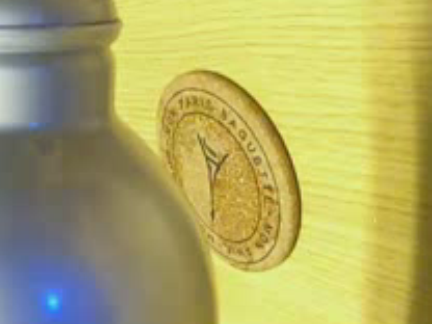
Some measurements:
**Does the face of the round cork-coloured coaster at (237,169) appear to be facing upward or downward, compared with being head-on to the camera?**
Down.

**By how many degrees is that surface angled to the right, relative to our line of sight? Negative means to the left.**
-53

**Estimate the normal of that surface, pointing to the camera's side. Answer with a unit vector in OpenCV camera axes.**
[-0.78, 0.30, -0.55]

